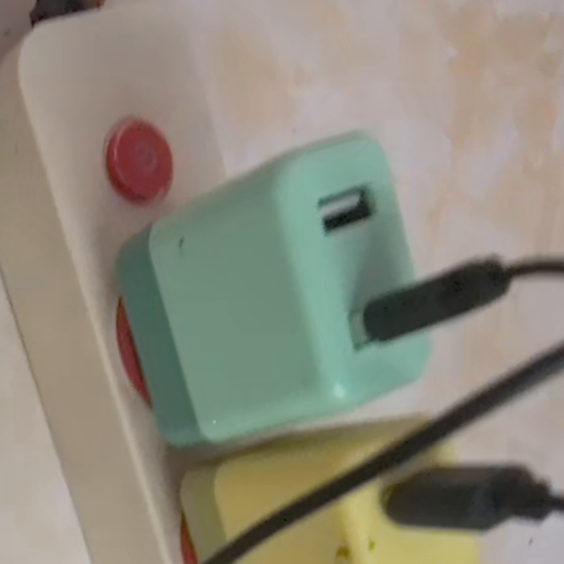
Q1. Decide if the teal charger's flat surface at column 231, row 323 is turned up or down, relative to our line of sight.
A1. down

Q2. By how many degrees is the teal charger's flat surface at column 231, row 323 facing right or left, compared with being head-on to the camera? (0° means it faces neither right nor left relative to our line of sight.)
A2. left by 41°

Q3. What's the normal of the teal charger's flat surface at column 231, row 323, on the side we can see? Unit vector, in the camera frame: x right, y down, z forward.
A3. [-0.61, 0.17, -0.78]

